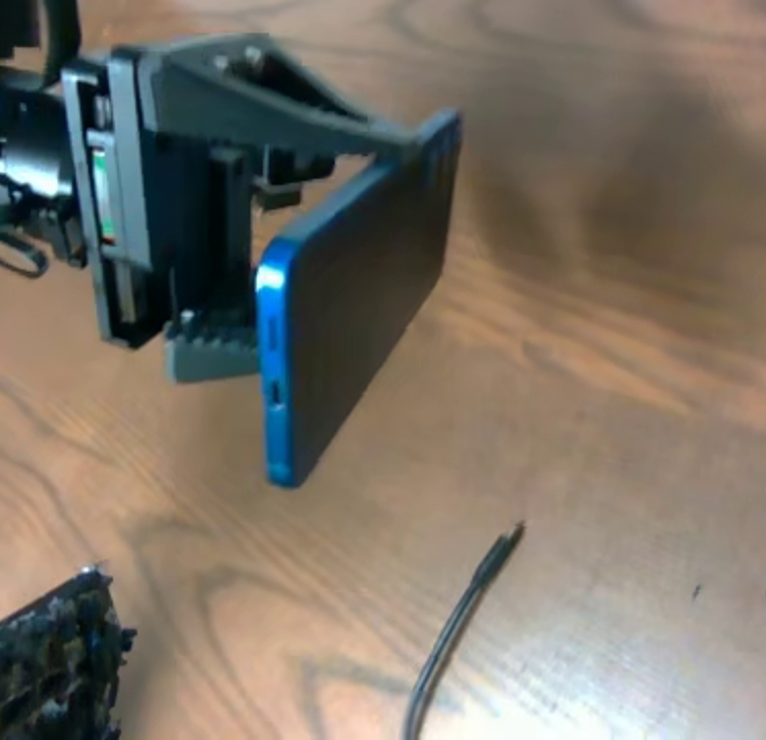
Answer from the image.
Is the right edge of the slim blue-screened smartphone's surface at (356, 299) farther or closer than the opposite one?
farther

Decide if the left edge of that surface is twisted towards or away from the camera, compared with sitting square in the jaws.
towards

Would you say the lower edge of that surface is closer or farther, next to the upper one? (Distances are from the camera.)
farther

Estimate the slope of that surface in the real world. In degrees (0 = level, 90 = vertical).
67 deg

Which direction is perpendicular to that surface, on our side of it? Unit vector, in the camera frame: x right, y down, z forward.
x=0.93, y=0.24, z=-0.29

